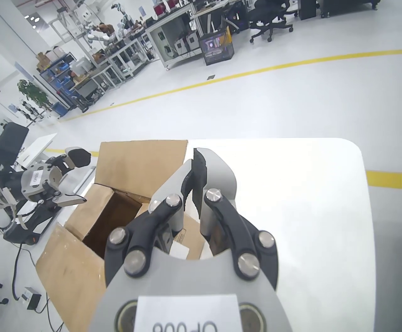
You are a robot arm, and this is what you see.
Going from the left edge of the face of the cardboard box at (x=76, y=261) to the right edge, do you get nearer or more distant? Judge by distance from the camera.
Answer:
Nearer.
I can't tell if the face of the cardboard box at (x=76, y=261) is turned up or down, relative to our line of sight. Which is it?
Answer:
Up.
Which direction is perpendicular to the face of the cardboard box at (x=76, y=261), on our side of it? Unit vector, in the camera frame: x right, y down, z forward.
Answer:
(-0.39, -0.54, -0.75)
